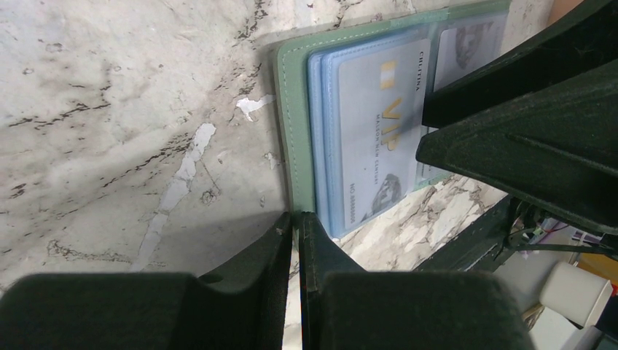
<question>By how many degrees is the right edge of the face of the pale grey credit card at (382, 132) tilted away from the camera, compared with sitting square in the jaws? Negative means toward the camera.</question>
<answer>34</answer>
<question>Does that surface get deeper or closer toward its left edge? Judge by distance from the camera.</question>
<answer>closer</answer>
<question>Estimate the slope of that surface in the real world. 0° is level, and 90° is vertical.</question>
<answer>1 degree</answer>
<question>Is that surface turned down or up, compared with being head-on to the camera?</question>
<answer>down</answer>
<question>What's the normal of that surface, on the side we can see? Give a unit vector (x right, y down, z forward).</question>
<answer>x=0.57, y=0.38, z=-0.73</answer>
